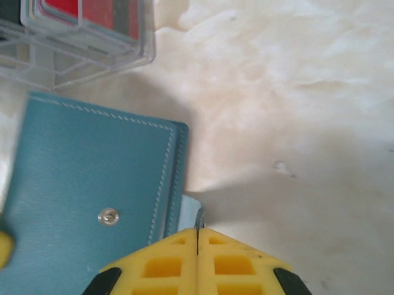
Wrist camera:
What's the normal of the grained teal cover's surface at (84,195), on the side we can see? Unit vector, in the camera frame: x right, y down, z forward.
[0.25, 0.02, -0.97]

